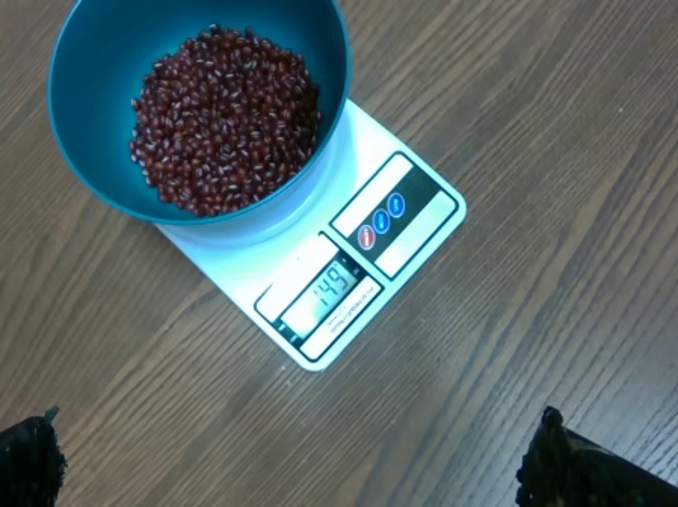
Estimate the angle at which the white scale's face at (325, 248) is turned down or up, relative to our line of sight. 7 degrees up.
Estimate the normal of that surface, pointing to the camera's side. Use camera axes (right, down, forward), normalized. [0.01, -0.11, -0.99]
